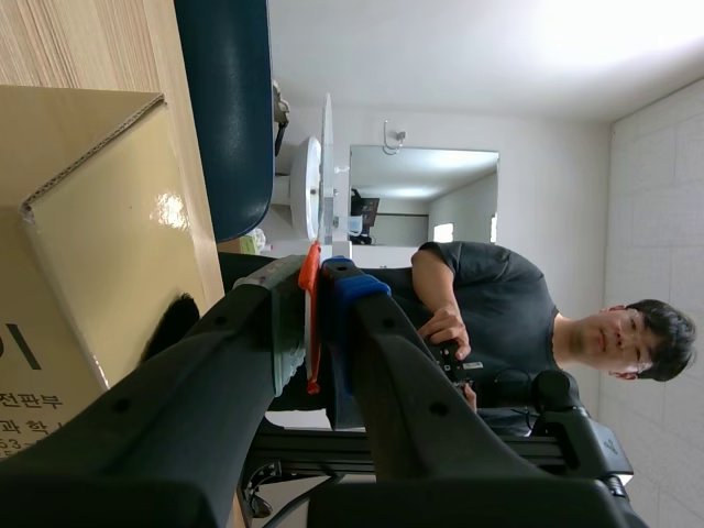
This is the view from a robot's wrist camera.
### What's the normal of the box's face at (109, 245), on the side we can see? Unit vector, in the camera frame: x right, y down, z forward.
x=1.00, y=0.04, z=0.01

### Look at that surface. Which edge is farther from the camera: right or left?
Right.

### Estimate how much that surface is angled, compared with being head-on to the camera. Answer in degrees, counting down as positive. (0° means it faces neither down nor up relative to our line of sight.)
4

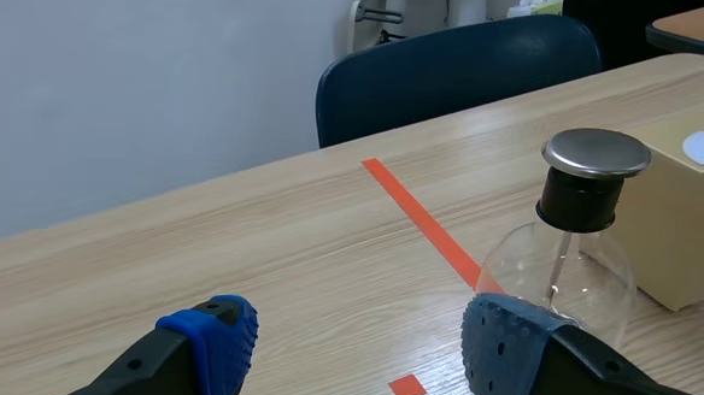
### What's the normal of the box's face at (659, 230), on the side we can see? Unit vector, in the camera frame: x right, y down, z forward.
x=-0.94, y=0.25, z=-0.25

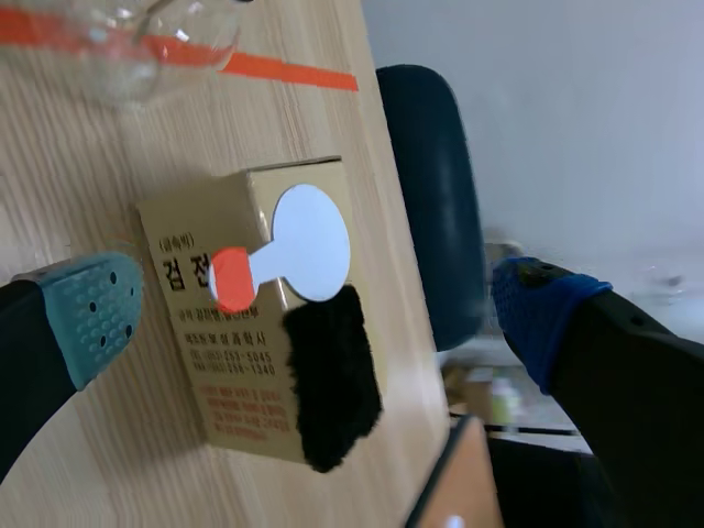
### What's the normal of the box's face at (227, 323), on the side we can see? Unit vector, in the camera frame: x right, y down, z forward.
x=-0.52, y=0.24, z=-0.82

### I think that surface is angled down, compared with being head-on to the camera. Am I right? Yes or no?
Yes.

